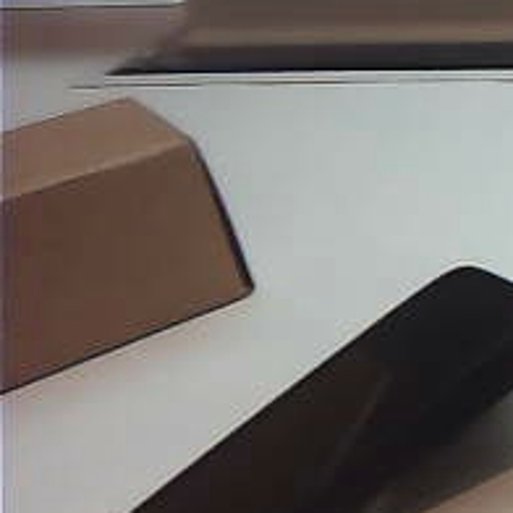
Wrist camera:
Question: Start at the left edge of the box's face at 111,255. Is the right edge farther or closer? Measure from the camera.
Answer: Farther.

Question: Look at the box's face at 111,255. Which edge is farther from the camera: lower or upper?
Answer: The lower edge.

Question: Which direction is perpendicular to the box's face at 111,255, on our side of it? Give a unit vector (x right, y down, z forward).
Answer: (0.39, 0.30, -0.87)

